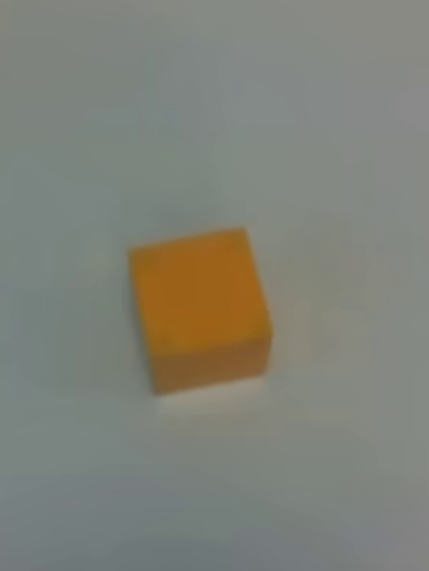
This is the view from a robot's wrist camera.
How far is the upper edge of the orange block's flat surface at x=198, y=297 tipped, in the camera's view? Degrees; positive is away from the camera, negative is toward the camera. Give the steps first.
Normal (right, down, forward): (0.02, -0.31, -0.95)
Result: 18
